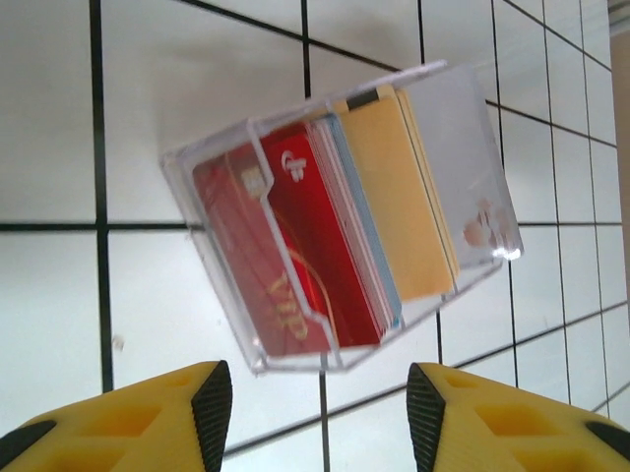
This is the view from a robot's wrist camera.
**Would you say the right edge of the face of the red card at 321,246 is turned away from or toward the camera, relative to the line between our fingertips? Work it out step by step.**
Normal (right, down, forward): x=-0.19, y=0.23, z=-0.95
Line between the fingertips: x=1.00, y=0.00, z=0.00
Result: toward the camera

